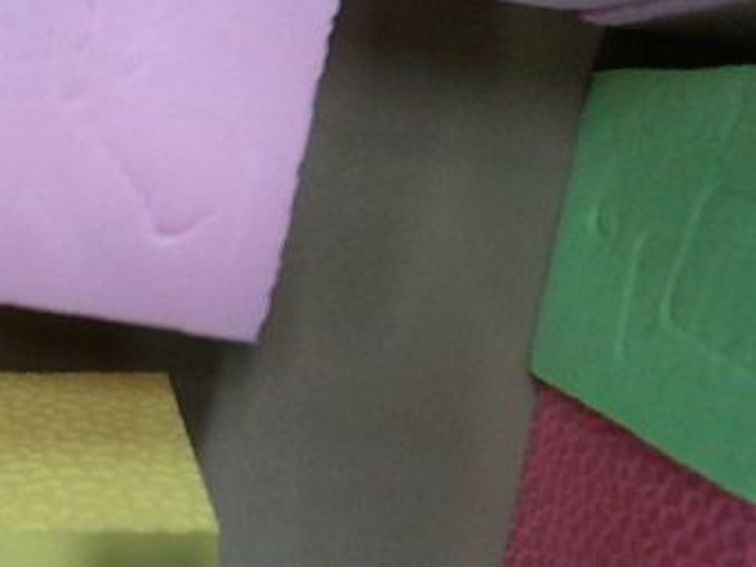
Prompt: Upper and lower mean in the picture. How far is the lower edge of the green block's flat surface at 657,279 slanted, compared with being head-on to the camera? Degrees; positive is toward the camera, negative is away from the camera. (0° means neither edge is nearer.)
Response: 8

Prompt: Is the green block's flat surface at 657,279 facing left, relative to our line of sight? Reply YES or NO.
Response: YES

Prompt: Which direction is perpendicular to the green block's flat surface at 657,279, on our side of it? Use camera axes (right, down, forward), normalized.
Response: x=-0.93, y=-0.08, z=-0.36

